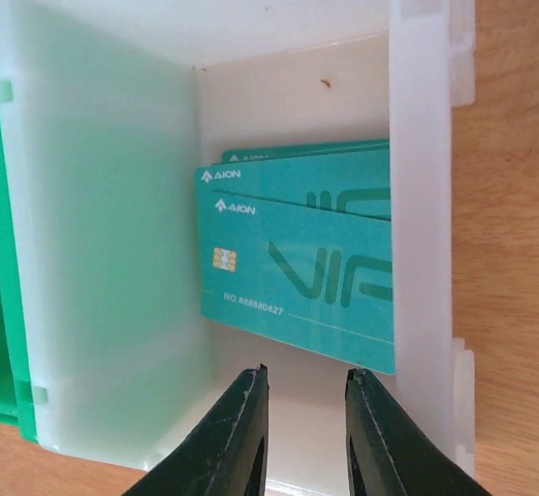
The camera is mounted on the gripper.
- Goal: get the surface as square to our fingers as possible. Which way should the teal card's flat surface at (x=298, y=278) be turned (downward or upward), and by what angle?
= turn it down by 19°
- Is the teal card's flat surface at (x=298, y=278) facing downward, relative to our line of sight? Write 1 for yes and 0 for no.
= 1
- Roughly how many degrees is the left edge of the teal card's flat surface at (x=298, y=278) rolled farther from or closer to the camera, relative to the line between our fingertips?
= farther by 25°
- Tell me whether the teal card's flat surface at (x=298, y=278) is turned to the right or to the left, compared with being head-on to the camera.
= left
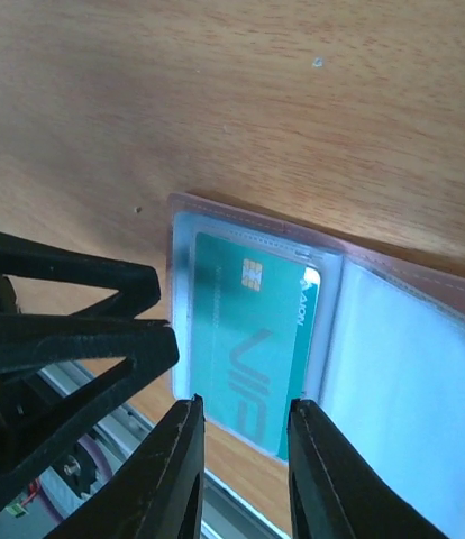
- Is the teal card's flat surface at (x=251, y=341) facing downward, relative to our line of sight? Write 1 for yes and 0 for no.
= 1
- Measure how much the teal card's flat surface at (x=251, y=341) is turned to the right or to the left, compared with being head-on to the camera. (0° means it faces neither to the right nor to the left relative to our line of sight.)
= left by 39°
